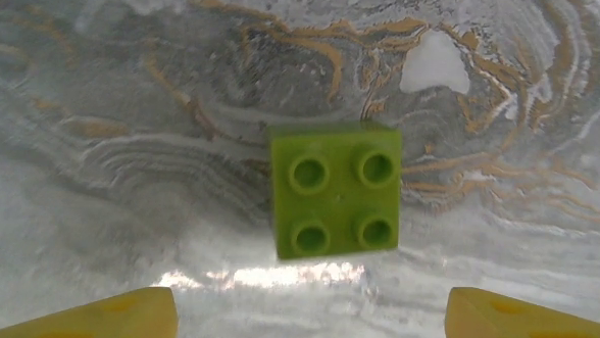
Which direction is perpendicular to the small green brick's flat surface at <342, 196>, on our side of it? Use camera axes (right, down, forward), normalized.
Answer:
(0.13, 0.22, -0.97)
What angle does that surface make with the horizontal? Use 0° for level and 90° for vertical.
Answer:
2 degrees
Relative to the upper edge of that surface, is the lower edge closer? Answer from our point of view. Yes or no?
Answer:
No
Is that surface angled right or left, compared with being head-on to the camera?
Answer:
Right
